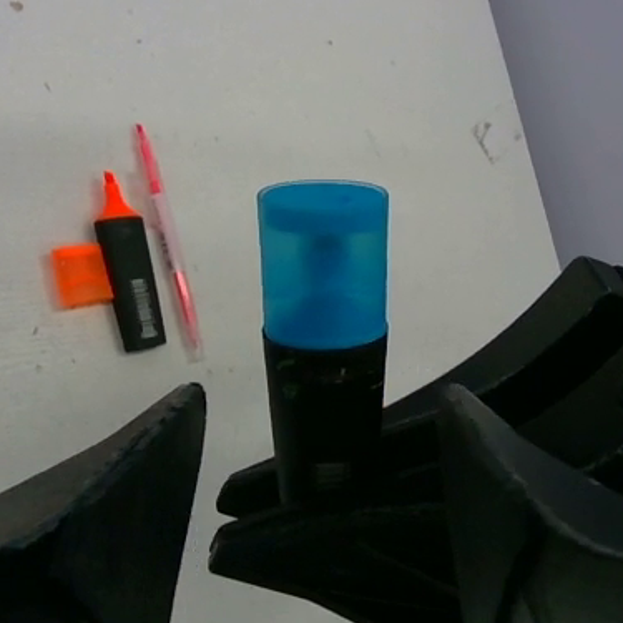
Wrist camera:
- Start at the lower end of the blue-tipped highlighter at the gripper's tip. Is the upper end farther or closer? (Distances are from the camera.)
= Closer.
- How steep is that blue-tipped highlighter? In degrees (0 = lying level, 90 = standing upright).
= 32 degrees.
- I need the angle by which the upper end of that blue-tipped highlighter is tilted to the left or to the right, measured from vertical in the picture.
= 2 degrees to the left.
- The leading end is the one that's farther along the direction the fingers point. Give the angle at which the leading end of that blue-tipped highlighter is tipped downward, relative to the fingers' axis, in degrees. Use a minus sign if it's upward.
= -71
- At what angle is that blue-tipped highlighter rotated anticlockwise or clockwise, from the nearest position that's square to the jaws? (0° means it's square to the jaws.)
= 0 degrees.
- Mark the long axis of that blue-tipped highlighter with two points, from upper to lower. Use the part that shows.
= (320, 181) and (329, 499)
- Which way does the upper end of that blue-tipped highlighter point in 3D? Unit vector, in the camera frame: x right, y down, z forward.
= (-0.03, -0.85, -0.52)
